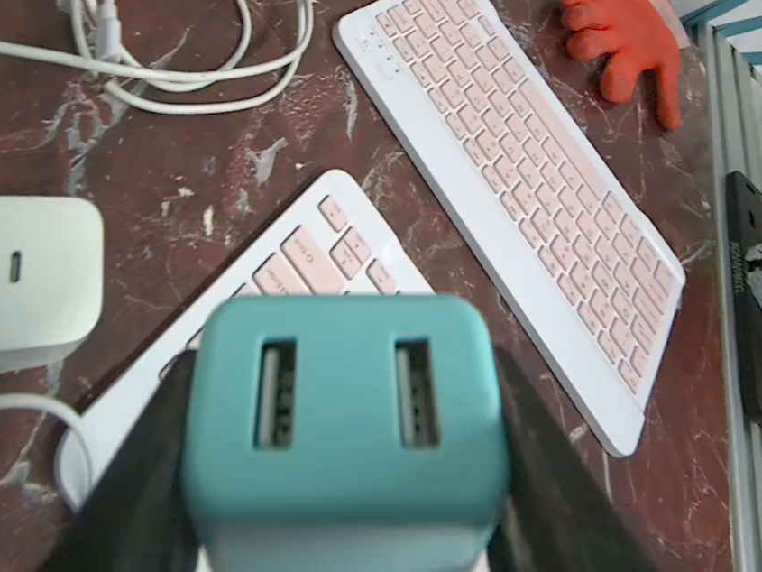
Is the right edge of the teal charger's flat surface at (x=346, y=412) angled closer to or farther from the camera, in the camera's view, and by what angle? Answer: 2 degrees farther
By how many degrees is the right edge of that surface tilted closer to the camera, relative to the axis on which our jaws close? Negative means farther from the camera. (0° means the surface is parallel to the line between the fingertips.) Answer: -2
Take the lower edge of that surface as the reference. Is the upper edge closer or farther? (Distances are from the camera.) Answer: farther
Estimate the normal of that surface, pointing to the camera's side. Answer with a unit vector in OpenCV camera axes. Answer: [0.08, -0.46, -0.89]
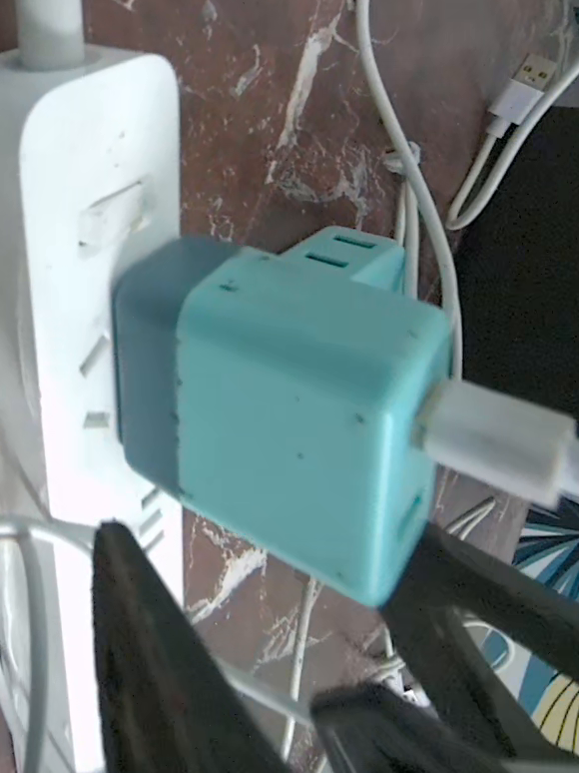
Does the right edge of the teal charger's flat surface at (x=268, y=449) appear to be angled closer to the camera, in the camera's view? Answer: yes
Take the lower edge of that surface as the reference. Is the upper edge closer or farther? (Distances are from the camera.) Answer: closer
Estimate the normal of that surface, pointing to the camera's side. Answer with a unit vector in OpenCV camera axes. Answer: [-0.41, 0.50, -0.77]
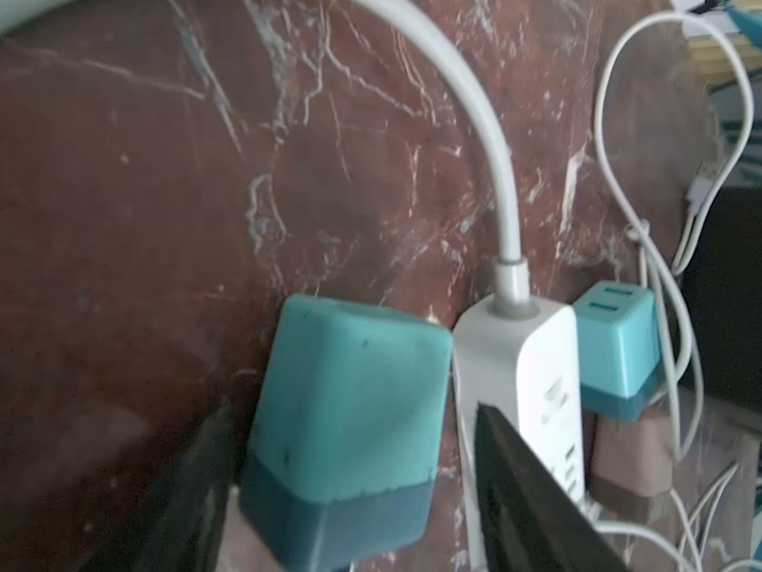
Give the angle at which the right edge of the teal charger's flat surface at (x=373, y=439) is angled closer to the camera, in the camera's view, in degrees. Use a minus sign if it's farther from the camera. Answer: -45
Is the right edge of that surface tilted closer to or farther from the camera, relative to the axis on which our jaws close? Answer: farther
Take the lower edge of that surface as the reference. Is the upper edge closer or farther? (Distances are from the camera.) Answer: closer
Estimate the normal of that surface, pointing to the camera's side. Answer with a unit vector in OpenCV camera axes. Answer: [0.67, 0.16, -0.72]
